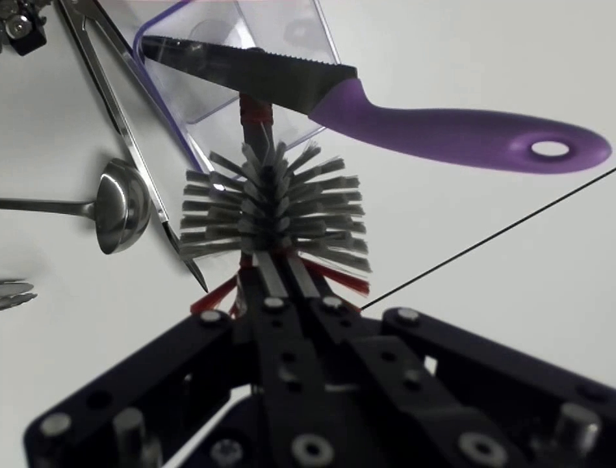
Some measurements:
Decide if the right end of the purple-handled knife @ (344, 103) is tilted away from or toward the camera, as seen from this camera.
Toward
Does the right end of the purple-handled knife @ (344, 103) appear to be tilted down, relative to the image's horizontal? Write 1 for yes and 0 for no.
1
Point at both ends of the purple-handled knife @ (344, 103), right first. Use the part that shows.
(593, 181) and (142, 39)
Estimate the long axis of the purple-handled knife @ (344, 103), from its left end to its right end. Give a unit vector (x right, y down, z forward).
(0.74, 0.45, -0.49)
